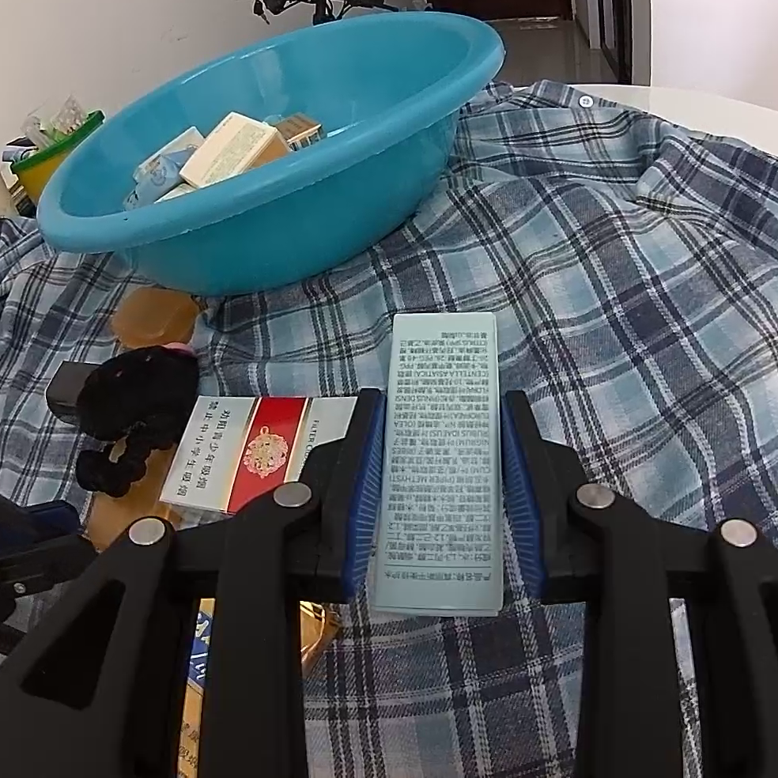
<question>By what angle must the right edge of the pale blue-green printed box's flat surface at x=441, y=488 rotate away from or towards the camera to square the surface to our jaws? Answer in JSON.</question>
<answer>{"turn": "away", "degrees": 8}</answer>
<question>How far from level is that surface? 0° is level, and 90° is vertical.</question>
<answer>9°.</answer>
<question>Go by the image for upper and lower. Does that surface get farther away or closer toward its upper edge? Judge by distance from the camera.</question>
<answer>Farther away.</answer>
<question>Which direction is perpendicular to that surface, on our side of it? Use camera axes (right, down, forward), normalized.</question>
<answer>(-0.21, -0.44, -0.87)</answer>
